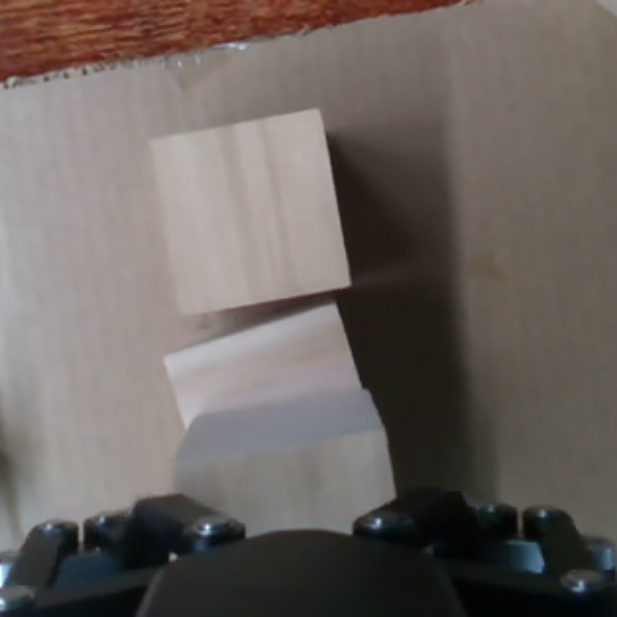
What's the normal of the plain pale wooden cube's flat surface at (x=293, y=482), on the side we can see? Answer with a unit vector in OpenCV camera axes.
(0.00, 0.01, -1.00)
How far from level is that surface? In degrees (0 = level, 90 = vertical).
3°
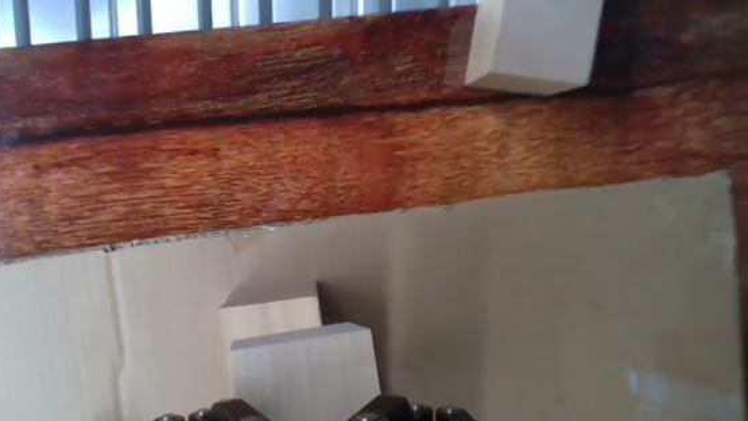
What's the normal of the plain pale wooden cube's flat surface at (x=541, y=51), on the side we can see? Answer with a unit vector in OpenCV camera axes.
(0.12, 0.06, -0.99)
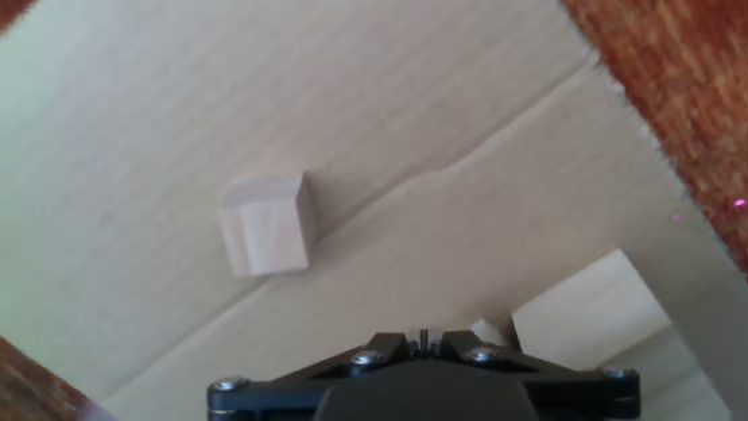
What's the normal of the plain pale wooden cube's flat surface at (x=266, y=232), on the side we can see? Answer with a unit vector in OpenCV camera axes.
(-0.04, 0.42, -0.91)
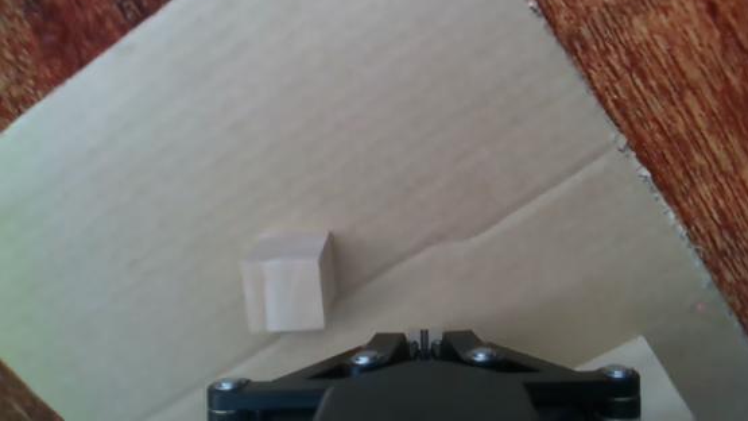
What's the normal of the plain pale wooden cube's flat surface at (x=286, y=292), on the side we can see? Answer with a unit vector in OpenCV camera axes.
(-0.10, 0.30, -0.95)
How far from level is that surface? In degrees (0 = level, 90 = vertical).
2°
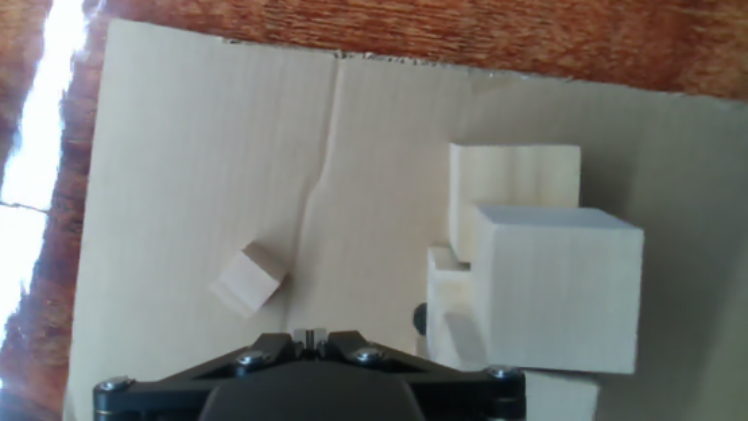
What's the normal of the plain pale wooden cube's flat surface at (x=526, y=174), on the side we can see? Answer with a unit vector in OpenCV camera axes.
(-0.04, 0.14, -0.99)
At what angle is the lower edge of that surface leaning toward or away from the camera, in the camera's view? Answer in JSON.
{"direction": "away", "degrees": 5}
